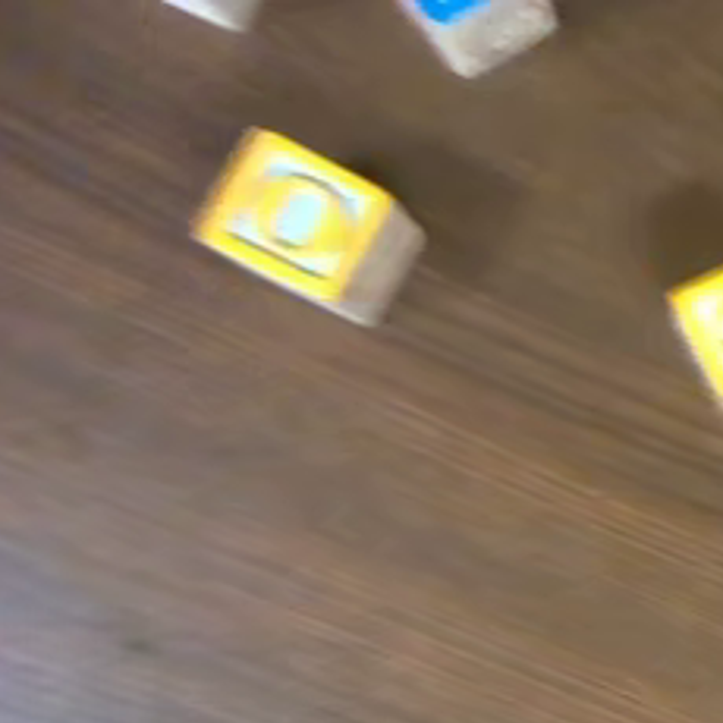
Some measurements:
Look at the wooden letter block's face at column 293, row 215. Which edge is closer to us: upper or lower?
Lower.
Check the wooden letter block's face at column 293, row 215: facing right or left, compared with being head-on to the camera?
Left.
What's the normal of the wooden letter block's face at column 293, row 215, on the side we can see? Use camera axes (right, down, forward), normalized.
x=-0.24, y=-0.13, z=-0.96
